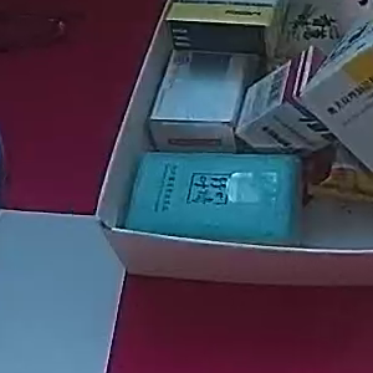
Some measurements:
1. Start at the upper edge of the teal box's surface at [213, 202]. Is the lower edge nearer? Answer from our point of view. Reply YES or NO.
YES
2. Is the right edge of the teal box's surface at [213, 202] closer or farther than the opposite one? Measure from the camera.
closer
